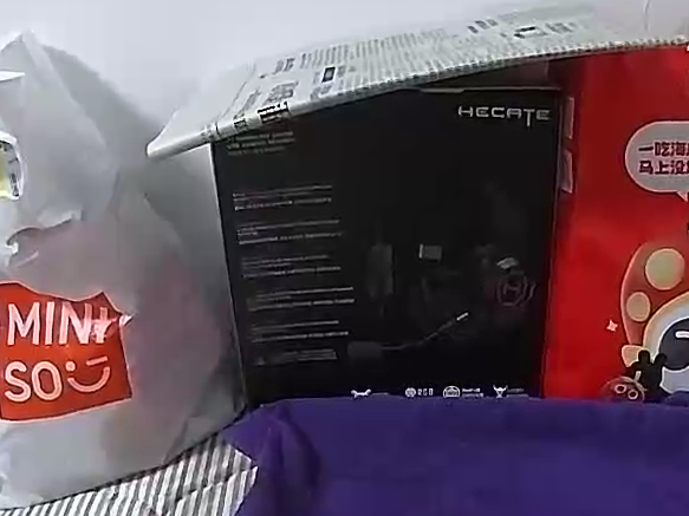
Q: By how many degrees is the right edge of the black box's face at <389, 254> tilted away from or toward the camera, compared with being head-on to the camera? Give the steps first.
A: Normal (right, down, forward): [0.01, 0.32, -0.95]
Result: Away by 4°
